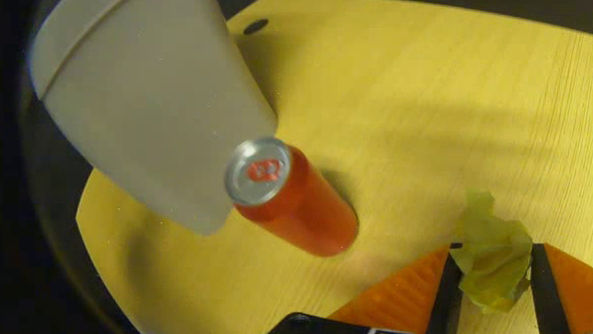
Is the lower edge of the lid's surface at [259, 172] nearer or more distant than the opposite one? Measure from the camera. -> Nearer.
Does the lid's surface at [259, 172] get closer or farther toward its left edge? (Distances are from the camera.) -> Farther.
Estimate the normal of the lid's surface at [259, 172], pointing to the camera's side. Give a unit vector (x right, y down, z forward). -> x=-0.42, y=-0.43, z=-0.80
